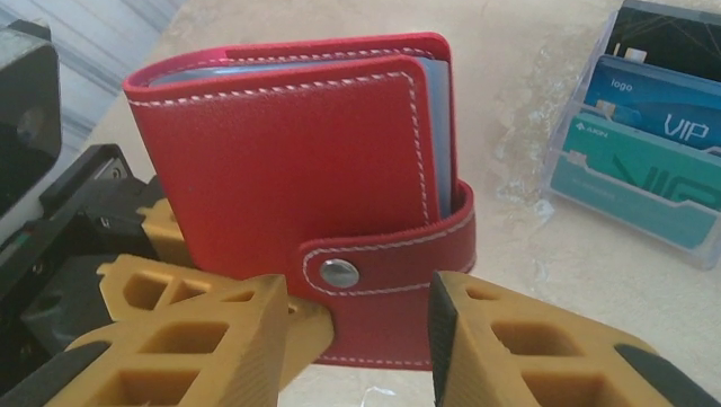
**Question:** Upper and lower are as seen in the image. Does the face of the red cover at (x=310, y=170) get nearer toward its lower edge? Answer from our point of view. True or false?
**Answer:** False.

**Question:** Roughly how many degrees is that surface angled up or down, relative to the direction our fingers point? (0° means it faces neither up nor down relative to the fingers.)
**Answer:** Down by 1 degree.

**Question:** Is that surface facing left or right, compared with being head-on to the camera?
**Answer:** Left.

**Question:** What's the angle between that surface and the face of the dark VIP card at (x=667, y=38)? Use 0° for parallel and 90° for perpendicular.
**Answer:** 36 degrees.

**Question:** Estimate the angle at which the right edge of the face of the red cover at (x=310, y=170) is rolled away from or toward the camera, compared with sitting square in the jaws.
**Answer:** Toward by 6 degrees.

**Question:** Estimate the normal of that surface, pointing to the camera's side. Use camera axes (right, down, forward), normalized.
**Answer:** x=-0.12, y=0.60, z=-0.79

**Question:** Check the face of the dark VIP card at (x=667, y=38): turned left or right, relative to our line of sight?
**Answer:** Left.

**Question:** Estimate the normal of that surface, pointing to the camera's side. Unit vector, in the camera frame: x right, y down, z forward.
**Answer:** x=-0.68, y=0.39, z=-0.62

